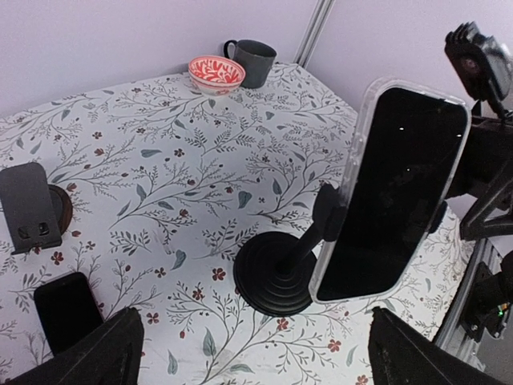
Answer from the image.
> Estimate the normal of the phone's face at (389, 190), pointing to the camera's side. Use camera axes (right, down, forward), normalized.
x=0.11, y=0.49, z=-0.86
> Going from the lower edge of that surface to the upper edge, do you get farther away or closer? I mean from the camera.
Closer
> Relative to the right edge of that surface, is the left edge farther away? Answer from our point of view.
No
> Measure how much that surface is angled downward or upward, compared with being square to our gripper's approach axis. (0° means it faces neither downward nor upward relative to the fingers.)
3 degrees down
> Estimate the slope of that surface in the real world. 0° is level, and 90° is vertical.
67 degrees
